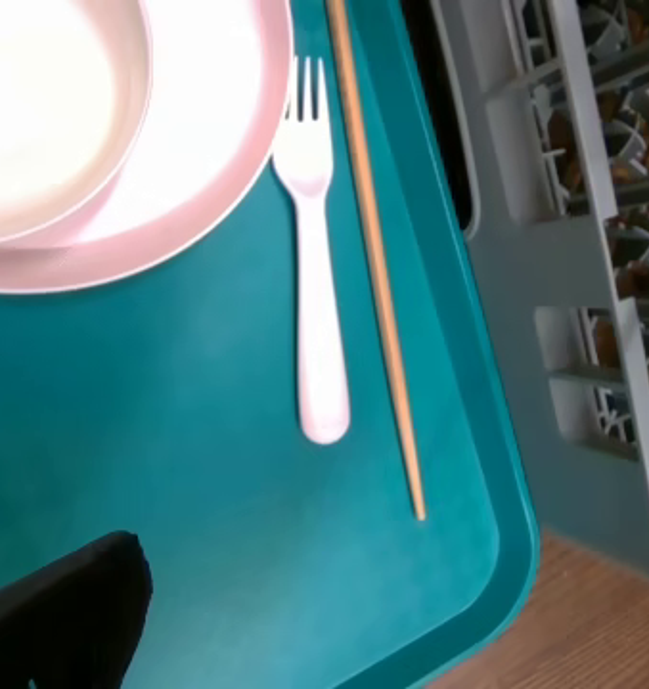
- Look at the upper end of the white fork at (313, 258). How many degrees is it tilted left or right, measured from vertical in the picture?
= 4 degrees left
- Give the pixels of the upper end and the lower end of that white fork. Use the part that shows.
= (298, 58) and (327, 443)
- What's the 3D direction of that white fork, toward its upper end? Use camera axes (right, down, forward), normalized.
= x=-0.08, y=-0.99, z=-0.09
